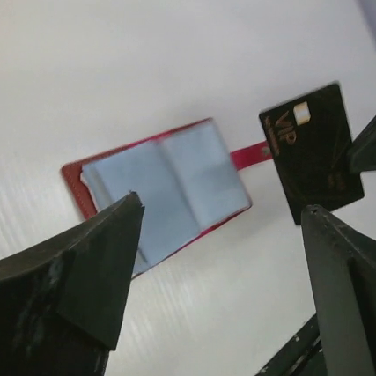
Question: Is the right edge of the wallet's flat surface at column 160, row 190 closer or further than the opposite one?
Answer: Further

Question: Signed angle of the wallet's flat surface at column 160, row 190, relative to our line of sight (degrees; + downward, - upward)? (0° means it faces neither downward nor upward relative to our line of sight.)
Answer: -16

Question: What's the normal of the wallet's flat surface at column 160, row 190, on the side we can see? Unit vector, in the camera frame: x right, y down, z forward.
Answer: (0.47, -0.25, -0.84)

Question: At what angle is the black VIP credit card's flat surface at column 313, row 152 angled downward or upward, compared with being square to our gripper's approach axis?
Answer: Up by 31°

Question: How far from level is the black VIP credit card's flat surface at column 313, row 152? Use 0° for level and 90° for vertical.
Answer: 47°

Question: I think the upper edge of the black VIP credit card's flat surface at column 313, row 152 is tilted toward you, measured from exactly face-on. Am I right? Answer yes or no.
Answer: Yes

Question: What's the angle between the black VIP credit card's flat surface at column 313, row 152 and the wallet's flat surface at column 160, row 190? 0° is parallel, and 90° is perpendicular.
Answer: 48°

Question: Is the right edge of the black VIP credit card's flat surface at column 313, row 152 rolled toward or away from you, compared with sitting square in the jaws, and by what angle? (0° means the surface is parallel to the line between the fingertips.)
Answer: Away by 7°

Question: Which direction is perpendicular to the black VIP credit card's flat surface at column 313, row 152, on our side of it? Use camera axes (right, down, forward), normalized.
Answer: (-0.02, 0.38, -0.92)

